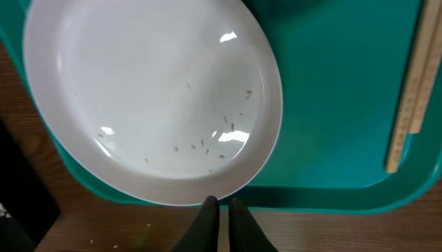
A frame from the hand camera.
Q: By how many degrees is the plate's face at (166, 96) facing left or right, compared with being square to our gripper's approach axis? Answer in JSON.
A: {"direction": "left", "degrees": 10}
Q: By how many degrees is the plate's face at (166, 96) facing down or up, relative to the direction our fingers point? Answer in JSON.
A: {"direction": "down", "degrees": 1}
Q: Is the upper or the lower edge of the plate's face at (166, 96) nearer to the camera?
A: upper
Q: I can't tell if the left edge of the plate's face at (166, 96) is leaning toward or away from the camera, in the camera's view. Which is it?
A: away
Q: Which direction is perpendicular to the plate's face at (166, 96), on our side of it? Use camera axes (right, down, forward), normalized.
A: (-0.19, 0.44, -0.88)
